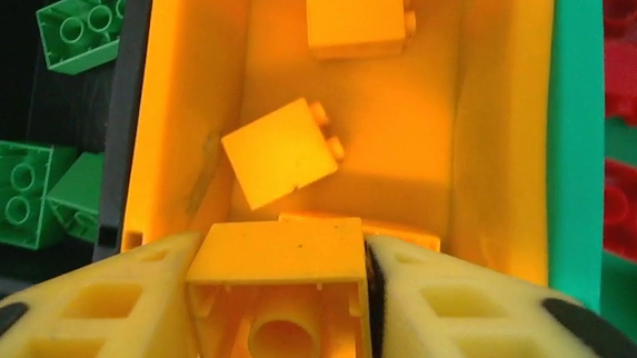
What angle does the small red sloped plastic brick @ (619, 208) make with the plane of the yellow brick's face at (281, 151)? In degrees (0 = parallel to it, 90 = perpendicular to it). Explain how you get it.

Ends: lower (616, 257); upper (623, 161)
Axis, upper to lower (right, down, forward): [-0.07, 0.98, 0.20]
Other normal: [-0.10, 0.09, -0.99]
Result: 6 degrees

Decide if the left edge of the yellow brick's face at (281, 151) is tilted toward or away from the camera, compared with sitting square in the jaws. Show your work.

Normal (right, down, forward): [-0.10, 0.09, -0.99]
Line between the fingertips: [1.00, -0.02, 0.08]
Result: away

